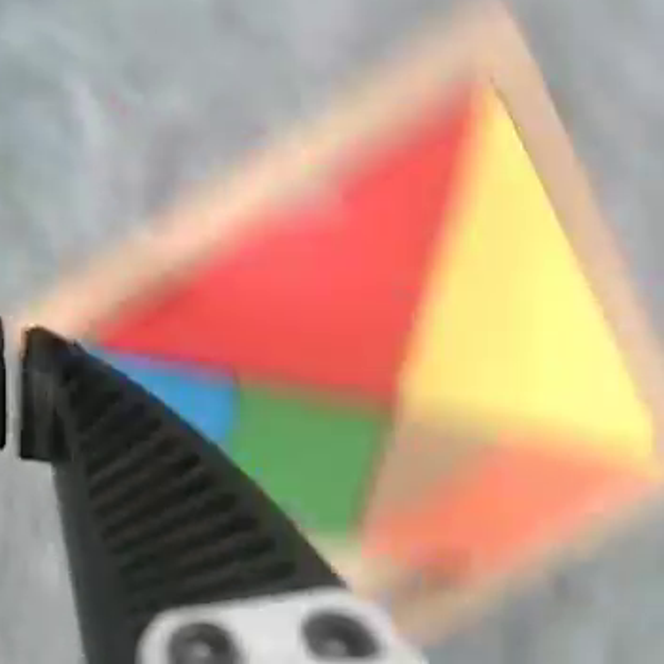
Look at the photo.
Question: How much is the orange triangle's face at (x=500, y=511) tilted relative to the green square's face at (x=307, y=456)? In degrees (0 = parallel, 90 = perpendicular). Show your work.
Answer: Normal (right, down, forward): (0.39, 0.44, -0.81)
Other normal: (0.38, 0.37, -0.84)
Result: 5°

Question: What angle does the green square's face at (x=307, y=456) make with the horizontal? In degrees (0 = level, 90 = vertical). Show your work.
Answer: Normal (right, down, forward): (0.38, 0.37, -0.84)
Up: (0.36, 0.34, -0.87)
Result: 3°

